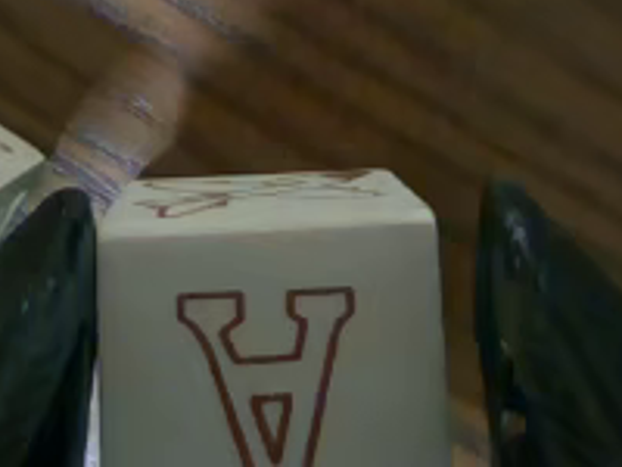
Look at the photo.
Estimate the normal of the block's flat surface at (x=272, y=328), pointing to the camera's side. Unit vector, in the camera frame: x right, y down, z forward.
[0.11, 0.28, -0.95]
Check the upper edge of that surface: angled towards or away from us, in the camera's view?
Towards.
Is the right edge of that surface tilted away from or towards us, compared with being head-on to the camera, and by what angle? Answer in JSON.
{"direction": "away", "degrees": 4}
